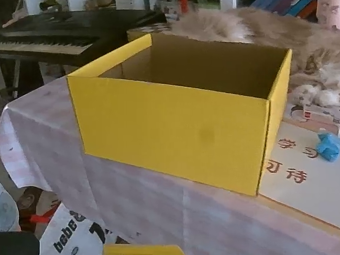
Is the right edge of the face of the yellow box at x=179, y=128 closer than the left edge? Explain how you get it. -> Normal (right, down, forward): [-0.42, 0.49, -0.77]
Result: Yes.
